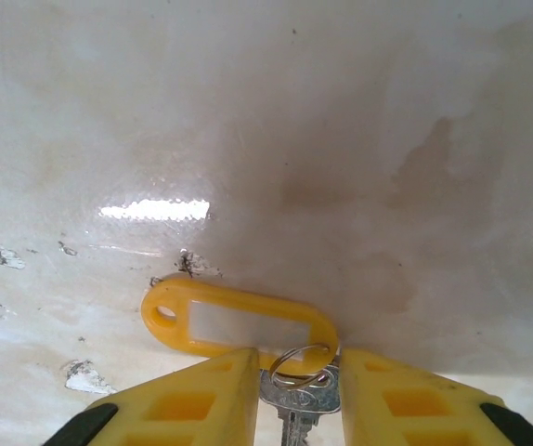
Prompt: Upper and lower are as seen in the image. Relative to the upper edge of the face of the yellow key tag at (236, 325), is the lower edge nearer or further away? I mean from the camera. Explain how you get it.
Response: Normal (right, down, forward): (-0.14, 0.49, -0.86)
Result: Further away

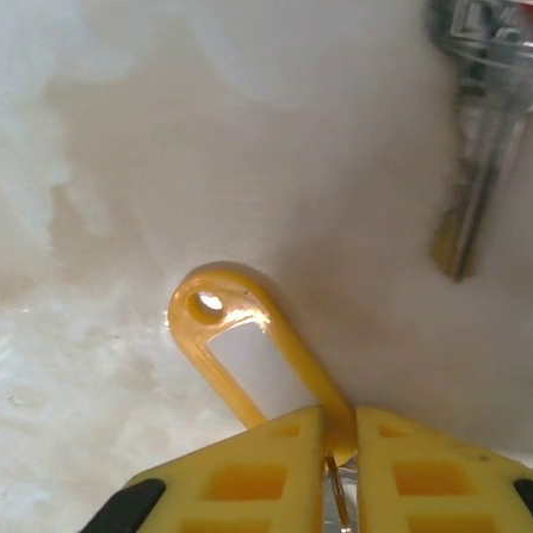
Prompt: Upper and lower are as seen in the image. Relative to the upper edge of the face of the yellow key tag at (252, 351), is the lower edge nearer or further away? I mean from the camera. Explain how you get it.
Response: Normal (right, down, forward): (-0.32, 0.43, -0.85)
Result: Further away

